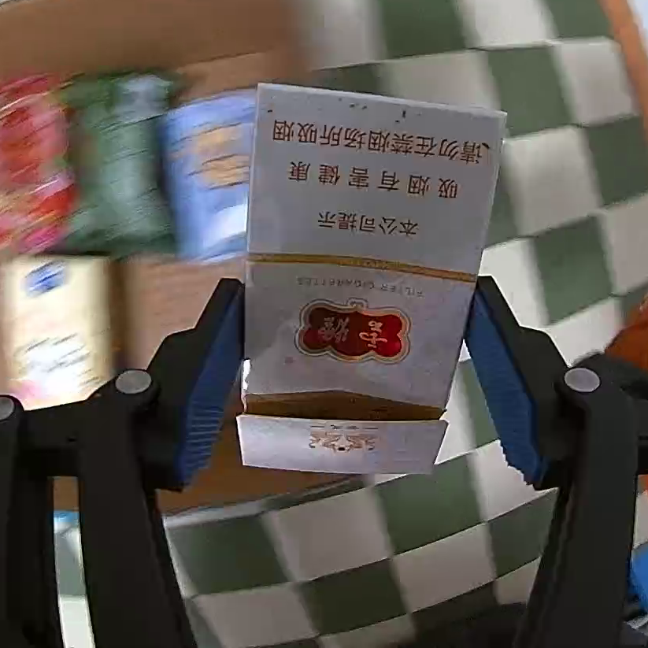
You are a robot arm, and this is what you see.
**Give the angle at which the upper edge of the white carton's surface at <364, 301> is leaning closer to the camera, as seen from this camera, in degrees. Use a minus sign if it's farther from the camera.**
20

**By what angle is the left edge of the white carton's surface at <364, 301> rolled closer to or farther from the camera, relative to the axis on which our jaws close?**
0°.

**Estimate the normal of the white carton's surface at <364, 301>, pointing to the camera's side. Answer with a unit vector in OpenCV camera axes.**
[-0.04, 0.38, -0.92]

